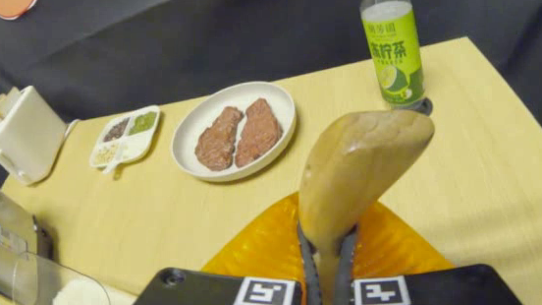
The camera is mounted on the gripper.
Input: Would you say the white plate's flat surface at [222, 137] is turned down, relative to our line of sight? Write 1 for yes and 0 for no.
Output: 0
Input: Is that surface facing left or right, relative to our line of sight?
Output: left
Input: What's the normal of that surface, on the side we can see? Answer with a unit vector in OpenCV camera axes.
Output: x=-0.41, y=-0.58, z=-0.70
